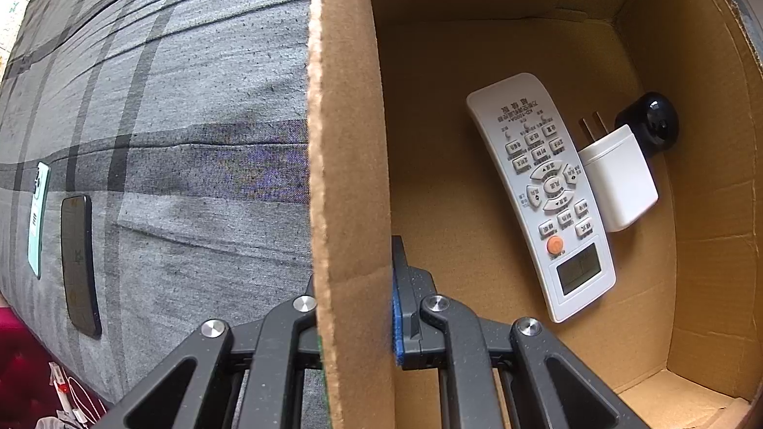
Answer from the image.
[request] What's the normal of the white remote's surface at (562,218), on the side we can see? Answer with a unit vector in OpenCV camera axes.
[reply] (-0.10, 0.03, -0.99)
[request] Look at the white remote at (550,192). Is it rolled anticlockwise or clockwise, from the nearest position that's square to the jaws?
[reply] Anticlockwise.
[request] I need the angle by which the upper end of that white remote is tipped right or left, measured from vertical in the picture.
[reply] 21° left.
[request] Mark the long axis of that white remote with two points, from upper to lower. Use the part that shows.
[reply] (496,79) and (586,312)
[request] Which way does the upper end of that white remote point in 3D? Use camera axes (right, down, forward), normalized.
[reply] (-0.38, -0.92, 0.02)
